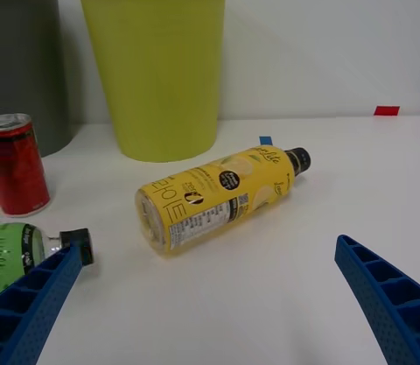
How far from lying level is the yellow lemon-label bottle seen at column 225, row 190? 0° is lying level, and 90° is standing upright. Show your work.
Ends: right column 307, row 153; left column 143, row 228
Axis, left to right (right, down, forward): [0.80, -0.34, 0.49]
Up: [-0.03, -0.86, -0.50]
Result: 1 degree
